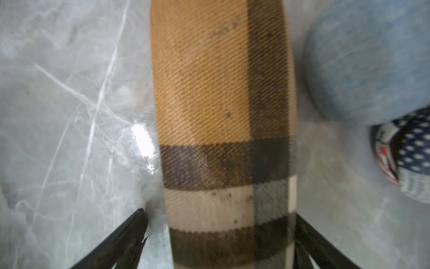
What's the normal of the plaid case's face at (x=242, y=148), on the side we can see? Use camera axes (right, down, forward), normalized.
[0.18, 0.08, -0.98]
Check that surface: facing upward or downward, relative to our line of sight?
Downward
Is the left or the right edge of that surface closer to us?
The left edge
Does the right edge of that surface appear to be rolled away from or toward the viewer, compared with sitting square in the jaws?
Away from the viewer
